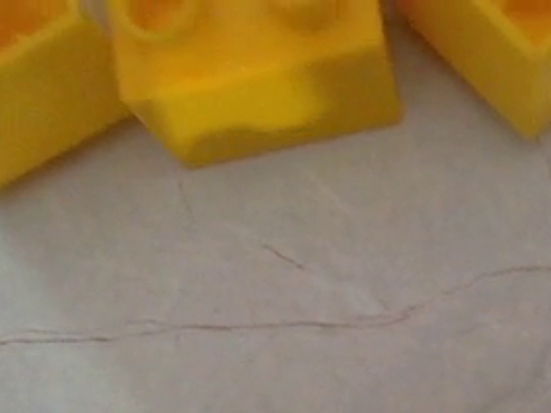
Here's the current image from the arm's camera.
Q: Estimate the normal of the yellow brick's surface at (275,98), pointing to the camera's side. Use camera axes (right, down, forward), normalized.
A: x=0.16, y=0.90, z=-0.40
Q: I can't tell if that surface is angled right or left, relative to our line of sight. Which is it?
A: right
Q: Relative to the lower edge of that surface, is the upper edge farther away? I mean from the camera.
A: no
